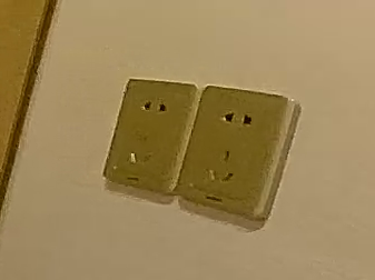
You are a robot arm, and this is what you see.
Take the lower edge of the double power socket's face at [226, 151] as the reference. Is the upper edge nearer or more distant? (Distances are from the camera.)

more distant

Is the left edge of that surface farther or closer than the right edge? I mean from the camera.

farther

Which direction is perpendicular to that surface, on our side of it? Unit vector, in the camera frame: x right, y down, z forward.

x=-0.71, y=-0.29, z=-0.64

